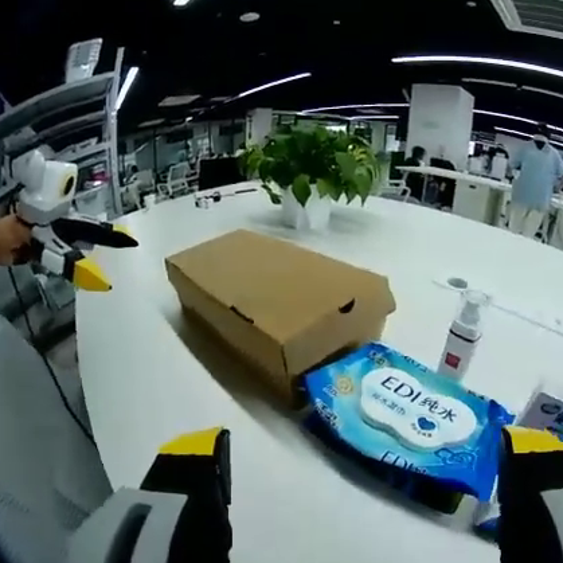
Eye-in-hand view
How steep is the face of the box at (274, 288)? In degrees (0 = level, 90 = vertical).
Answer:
0°
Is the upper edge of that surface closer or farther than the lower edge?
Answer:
farther
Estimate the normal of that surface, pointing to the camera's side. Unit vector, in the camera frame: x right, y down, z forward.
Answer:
[-0.10, -0.88, -0.46]
